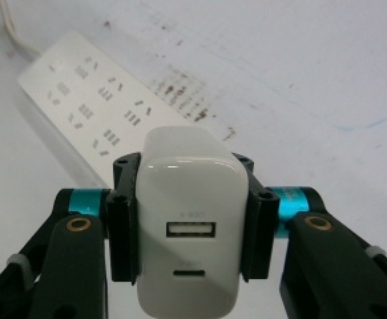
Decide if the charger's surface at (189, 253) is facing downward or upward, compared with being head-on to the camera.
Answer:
downward
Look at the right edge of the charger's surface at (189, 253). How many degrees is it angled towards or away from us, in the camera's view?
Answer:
away from us by 7 degrees
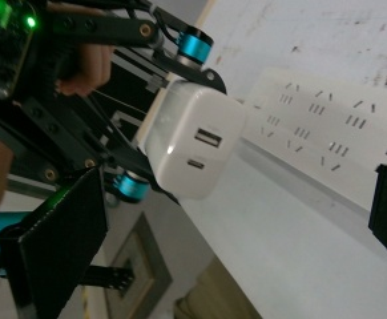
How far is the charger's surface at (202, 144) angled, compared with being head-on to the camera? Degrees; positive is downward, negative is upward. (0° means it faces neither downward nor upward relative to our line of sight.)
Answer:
18
